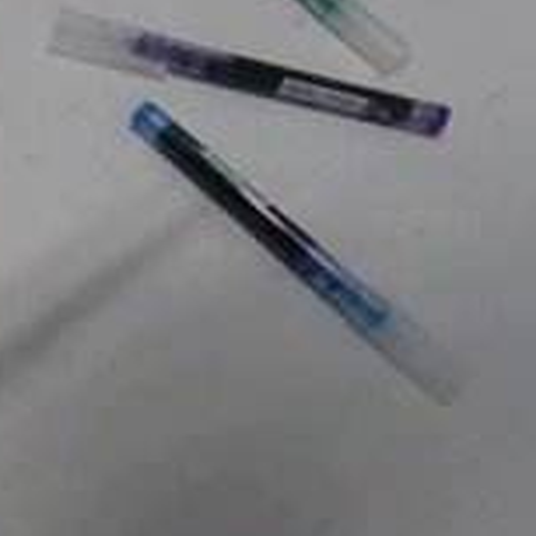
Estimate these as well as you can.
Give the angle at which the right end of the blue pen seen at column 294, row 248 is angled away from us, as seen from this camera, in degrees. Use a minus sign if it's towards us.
-6
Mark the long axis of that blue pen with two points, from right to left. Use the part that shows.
column 459, row 393 and column 137, row 111
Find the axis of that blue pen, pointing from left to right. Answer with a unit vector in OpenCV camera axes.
(0.72, 0.69, -0.10)
